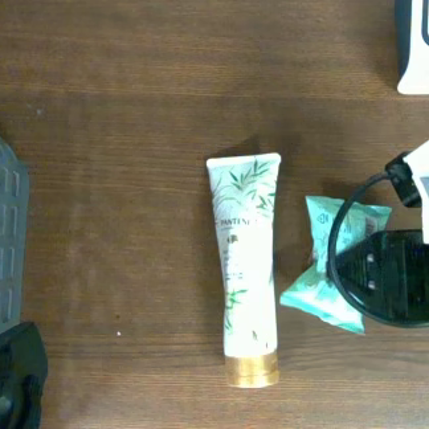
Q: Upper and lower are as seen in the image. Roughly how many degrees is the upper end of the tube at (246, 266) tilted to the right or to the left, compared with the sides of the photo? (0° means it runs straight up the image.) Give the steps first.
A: Ends: upper (243, 155); lower (250, 387)
Result: 2 degrees to the left.
